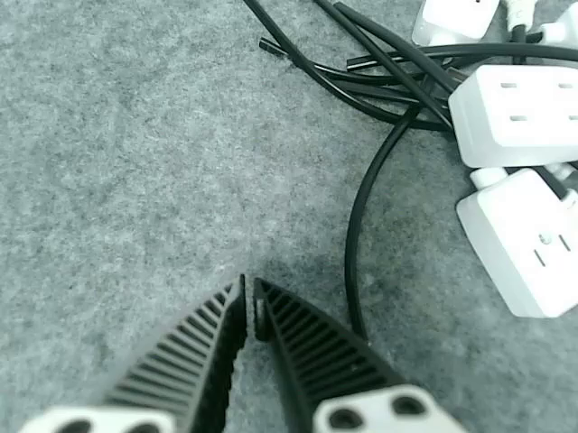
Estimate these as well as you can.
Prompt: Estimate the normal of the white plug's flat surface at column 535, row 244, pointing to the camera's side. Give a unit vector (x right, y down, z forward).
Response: (0.01, -0.20, -0.98)

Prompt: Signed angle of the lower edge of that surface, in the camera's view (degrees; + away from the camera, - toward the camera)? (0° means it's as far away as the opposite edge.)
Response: -10

